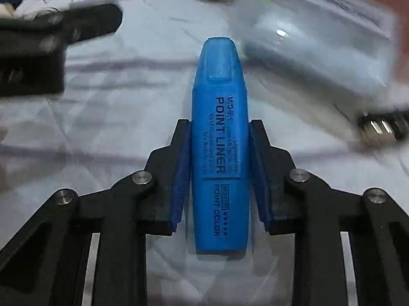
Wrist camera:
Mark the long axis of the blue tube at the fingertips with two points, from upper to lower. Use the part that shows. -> <218, 38> and <223, 252>
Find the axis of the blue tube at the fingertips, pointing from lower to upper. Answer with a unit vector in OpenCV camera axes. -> (0.00, -0.99, 0.17)
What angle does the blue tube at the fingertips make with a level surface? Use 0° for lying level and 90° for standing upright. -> 6 degrees
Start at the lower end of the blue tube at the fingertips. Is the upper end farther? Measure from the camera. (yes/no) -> yes
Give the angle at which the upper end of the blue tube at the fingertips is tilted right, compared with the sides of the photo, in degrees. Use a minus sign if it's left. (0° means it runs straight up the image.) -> -1
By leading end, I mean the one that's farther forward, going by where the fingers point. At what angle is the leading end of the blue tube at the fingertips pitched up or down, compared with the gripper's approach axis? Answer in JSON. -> {"direction": "up", "degrees": 46}
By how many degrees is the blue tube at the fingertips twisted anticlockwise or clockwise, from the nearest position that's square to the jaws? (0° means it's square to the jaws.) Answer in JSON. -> {"direction": "anticlockwise", "degrees": 2}
